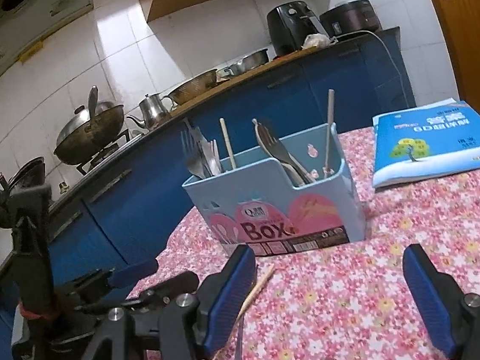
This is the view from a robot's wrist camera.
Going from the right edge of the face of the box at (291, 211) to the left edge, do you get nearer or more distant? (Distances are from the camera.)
More distant.
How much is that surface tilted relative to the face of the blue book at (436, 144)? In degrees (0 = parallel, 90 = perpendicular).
89°.
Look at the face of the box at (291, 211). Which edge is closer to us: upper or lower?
Upper.
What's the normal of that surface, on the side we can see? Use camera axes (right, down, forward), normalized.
(-0.36, 0.45, -0.82)
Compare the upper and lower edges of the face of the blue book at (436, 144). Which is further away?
Upper.
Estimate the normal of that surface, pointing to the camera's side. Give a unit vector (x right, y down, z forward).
(-0.42, -0.85, -0.32)
